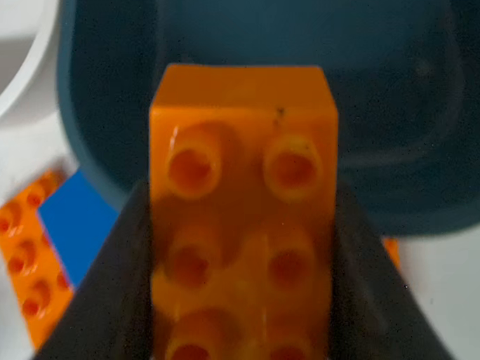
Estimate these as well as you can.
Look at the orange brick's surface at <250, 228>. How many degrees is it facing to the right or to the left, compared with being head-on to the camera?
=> 0°.
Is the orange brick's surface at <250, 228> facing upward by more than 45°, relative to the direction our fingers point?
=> No.
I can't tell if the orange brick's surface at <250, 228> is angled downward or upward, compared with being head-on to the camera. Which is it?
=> Down.
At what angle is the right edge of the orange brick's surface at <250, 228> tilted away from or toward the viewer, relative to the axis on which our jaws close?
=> 2° toward.
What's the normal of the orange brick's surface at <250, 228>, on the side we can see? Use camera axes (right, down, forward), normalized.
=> (-0.02, 0.37, -0.93)
